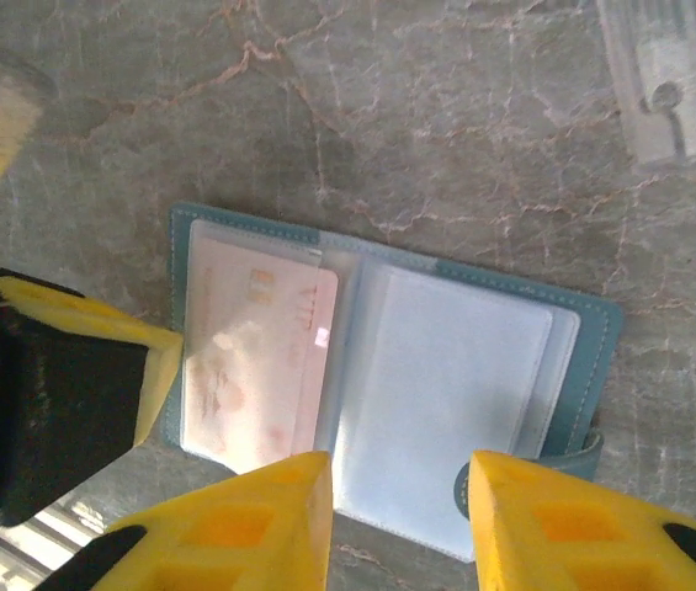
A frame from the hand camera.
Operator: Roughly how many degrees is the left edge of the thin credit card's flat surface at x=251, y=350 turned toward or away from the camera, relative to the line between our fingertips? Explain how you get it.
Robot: Normal (right, down, forward): (-0.42, 0.15, -0.90)
Line between the fingertips: (0.99, 0.00, -0.11)
Result: 19 degrees away from the camera
